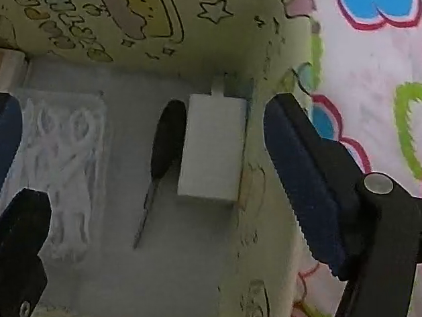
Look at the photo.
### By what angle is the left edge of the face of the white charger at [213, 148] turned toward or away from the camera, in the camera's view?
3° toward the camera

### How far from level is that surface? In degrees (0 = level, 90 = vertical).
2°

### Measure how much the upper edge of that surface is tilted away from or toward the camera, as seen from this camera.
10° away from the camera

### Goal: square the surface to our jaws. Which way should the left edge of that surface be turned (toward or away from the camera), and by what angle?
turn it 6° toward the camera

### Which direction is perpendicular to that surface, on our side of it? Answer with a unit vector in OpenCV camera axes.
(0.05, -0.15, -0.99)

